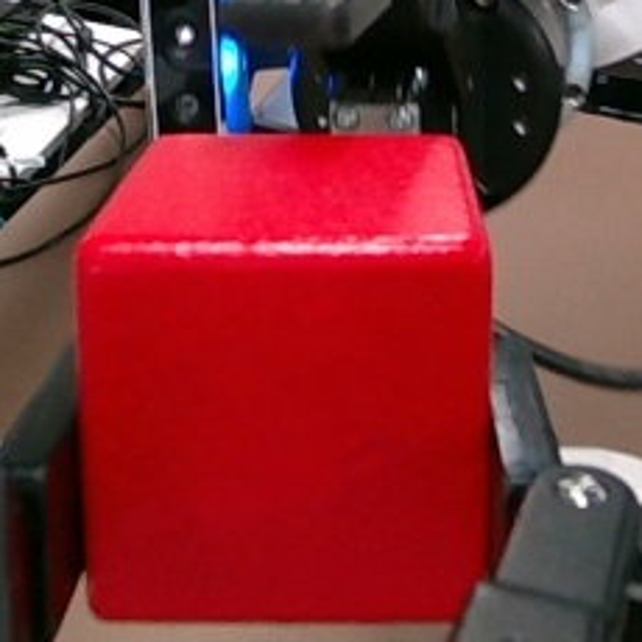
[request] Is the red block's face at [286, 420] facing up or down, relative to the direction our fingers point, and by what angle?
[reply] 2° down
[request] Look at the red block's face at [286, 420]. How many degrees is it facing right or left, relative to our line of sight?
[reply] 3° left
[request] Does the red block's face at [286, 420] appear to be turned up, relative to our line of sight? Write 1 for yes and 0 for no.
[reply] 0
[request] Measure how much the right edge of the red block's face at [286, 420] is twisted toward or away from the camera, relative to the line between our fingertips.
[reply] 1° away
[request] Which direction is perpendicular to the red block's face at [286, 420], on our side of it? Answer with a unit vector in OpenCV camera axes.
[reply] [-0.02, 0.42, -0.91]
